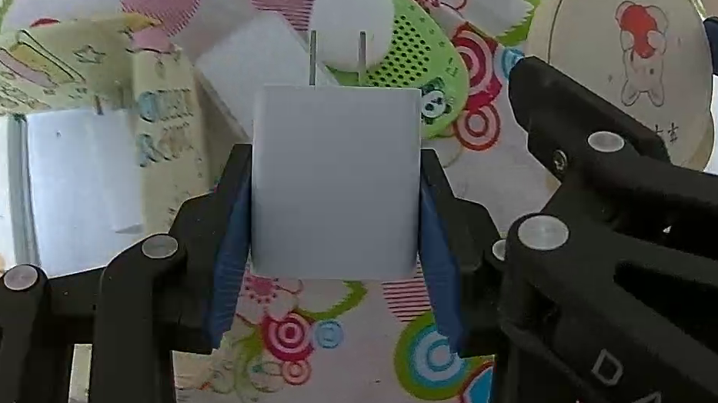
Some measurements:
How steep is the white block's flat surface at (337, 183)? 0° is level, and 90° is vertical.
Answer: 8 degrees
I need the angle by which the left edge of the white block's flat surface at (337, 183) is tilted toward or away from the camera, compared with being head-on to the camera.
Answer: 0 degrees
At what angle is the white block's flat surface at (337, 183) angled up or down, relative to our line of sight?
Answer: down by 3 degrees
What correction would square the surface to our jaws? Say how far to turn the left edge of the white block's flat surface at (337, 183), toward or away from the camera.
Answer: turn it toward the camera by 1 degree
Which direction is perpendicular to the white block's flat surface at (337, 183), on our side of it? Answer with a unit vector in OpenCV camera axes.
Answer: (0.05, 0.09, -0.99)
